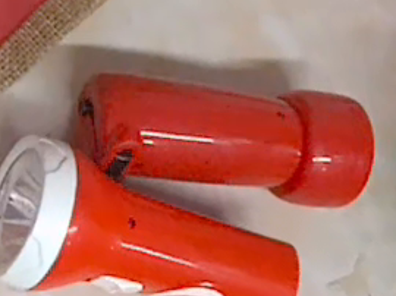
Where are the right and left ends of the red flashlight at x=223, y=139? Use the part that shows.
x=373, y=161 and x=75, y=117
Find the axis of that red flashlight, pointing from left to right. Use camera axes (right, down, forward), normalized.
(0.86, 0.12, 0.50)
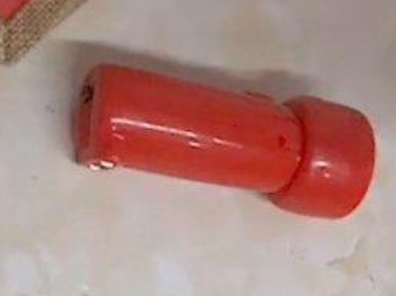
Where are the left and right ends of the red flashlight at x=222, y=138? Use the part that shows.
x=76, y=101 and x=371, y=175
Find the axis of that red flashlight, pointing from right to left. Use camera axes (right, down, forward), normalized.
(-0.87, -0.20, -0.44)
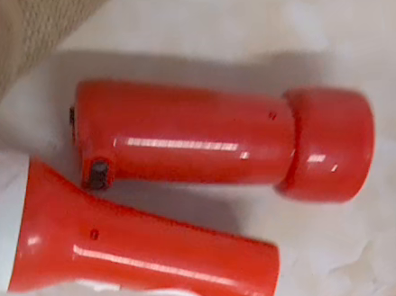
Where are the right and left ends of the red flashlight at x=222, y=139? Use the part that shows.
x=373, y=150 and x=73, y=128
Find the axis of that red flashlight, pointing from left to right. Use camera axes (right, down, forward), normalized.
(0.97, 0.06, 0.24)
